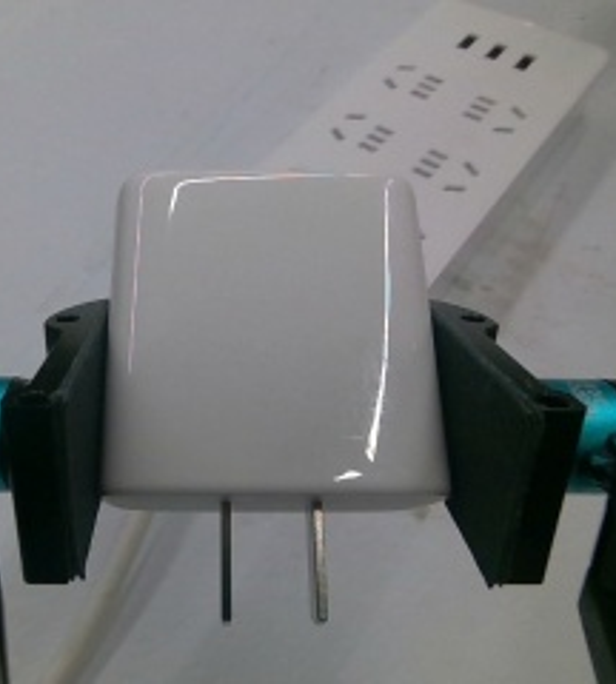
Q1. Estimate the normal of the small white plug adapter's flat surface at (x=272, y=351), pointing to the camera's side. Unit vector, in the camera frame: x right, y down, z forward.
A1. [0.10, -0.29, -0.95]

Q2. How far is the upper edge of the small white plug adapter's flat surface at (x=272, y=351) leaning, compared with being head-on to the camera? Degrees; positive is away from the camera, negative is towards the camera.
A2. 16

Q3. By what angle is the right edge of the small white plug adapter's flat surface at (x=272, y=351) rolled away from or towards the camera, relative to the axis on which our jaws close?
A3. Towards the camera by 3 degrees.

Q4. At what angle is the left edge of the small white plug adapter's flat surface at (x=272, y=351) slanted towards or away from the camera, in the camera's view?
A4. Towards the camera by 3 degrees.

